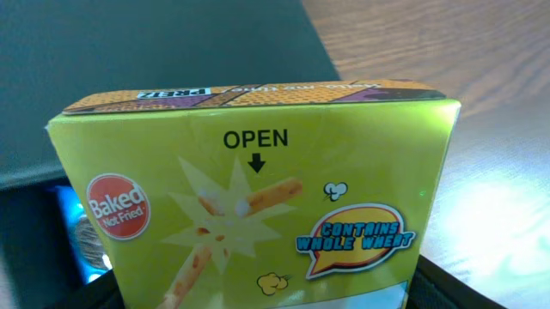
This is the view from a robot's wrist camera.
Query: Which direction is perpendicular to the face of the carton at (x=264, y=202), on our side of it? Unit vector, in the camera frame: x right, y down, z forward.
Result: [0.06, 0.37, -0.93]
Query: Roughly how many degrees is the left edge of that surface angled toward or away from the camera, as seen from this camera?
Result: 2° toward
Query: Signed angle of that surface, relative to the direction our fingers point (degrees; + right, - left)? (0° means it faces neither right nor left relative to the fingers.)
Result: 4
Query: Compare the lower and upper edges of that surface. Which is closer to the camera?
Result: Upper
